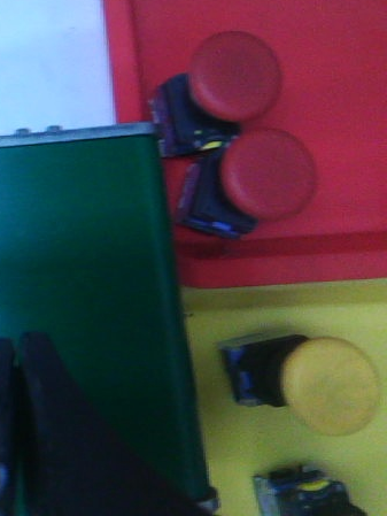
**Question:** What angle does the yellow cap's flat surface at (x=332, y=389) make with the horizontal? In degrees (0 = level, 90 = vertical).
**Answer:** 2 degrees.

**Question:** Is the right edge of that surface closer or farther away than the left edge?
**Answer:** Farther away.

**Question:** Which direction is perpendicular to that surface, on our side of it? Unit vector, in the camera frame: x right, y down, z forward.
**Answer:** x=0.31, y=-0.05, z=-0.95

